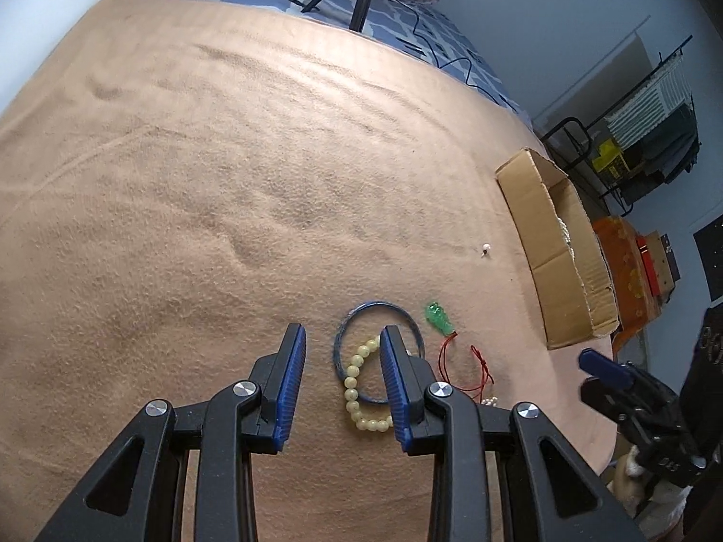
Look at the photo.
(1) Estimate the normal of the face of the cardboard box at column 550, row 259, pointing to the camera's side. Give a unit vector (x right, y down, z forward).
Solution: (-0.92, 0.01, -0.40)
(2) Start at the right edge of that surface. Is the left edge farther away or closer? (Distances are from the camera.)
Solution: farther away
